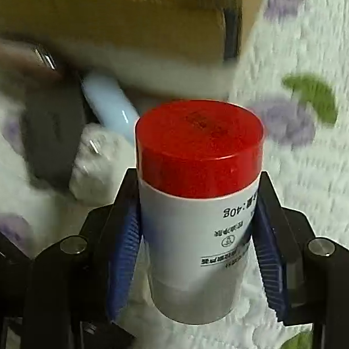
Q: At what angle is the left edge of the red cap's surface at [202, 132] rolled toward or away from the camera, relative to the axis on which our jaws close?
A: 1 deg toward the camera
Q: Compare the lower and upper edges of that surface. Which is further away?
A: the upper edge
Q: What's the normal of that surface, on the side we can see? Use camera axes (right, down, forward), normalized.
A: (-0.02, -0.79, -0.61)
